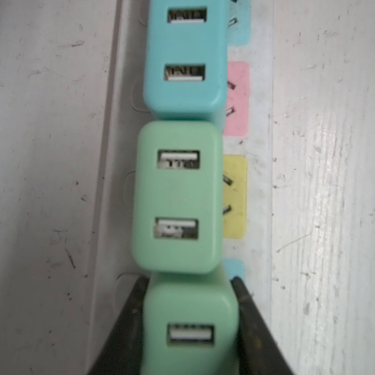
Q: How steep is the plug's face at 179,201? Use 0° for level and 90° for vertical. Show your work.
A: Normal (right, down, forward): (-0.10, 0.00, -1.00)
Up: (-0.09, 0.02, -1.00)
Result: 2 deg
